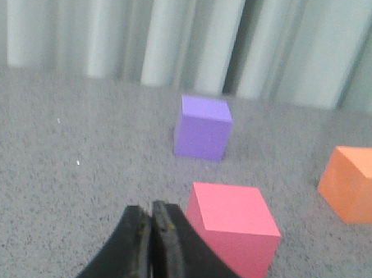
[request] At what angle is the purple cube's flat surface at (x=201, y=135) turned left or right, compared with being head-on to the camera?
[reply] right by 5 deg
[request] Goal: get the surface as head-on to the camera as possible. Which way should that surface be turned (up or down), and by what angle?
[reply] turn it up by 30 deg
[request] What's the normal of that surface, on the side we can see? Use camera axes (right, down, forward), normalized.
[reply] [0.05, 0.50, -0.86]
